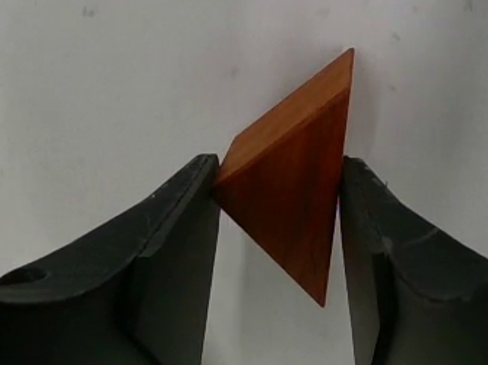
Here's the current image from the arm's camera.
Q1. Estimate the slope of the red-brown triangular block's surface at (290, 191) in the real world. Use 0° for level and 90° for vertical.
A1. 12°

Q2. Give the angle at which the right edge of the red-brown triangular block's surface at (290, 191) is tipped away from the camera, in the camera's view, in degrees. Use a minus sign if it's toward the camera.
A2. -1

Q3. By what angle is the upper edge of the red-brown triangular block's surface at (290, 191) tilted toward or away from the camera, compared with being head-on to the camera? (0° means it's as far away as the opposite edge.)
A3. 33° toward

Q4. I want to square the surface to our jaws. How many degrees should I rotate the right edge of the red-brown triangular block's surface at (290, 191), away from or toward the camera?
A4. 0°

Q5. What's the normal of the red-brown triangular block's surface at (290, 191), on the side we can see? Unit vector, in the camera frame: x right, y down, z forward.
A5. (-0.08, 0.54, -0.84)

